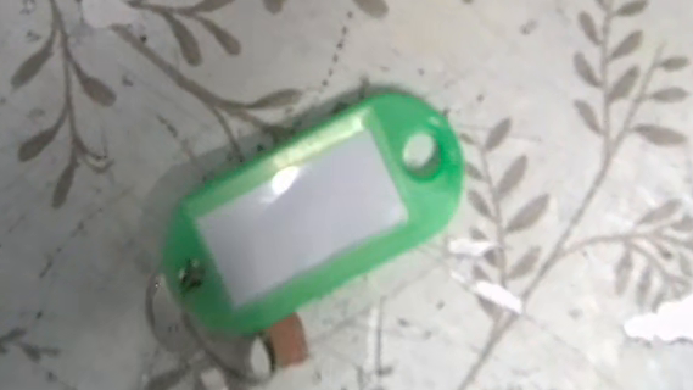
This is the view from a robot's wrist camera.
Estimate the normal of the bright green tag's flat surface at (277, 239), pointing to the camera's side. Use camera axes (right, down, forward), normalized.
x=0.08, y=0.27, z=-0.96
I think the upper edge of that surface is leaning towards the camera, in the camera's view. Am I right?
Yes
